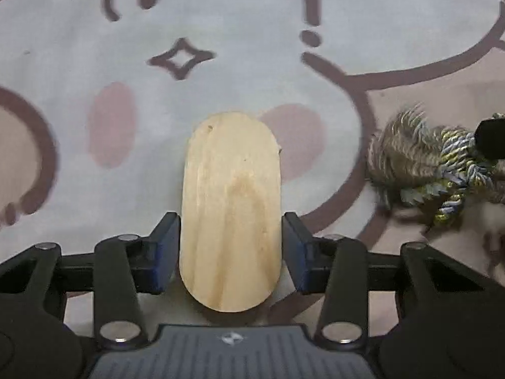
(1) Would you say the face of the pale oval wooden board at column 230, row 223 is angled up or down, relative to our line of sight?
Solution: up
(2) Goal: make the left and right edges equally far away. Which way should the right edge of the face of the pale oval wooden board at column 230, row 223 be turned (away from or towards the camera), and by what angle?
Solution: turn it 3° towards the camera
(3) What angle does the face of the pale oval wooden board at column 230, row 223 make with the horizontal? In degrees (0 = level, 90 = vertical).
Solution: 1°
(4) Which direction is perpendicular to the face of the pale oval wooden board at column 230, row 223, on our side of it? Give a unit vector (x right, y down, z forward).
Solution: (0.10, -0.23, -0.97)
